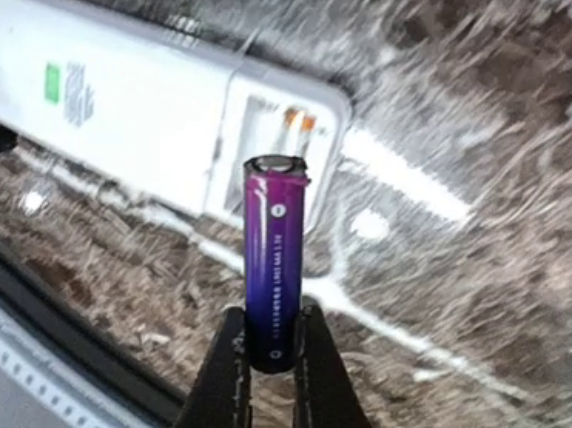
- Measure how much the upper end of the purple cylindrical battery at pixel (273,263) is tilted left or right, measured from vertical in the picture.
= Right by 3 degrees
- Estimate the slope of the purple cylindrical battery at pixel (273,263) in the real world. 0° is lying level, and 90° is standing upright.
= 4 degrees
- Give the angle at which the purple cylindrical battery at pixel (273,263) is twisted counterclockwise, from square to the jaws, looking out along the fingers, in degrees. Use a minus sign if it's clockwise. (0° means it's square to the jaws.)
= -3
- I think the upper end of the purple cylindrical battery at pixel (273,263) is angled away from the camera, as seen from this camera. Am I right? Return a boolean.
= False
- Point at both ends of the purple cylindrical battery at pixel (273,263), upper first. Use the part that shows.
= (278,155) and (267,372)
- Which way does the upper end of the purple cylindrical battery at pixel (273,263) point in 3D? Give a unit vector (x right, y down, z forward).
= (0.05, -0.88, -0.47)
